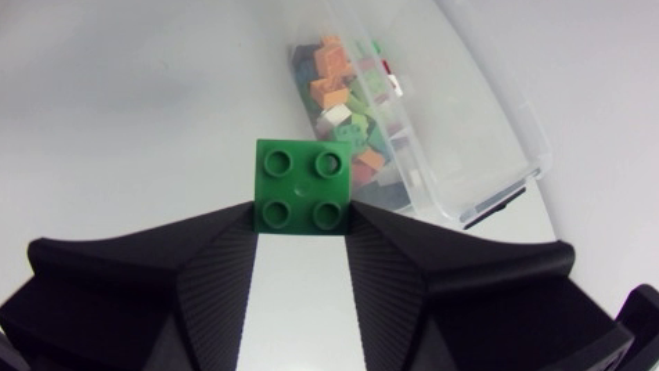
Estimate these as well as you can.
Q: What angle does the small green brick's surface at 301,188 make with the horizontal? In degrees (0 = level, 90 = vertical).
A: 27 deg
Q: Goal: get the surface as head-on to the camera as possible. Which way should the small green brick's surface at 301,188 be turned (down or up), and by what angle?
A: turn it up by 5 deg
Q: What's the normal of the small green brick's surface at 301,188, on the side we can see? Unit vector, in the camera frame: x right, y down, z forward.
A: (0.08, 0.08, -0.99)
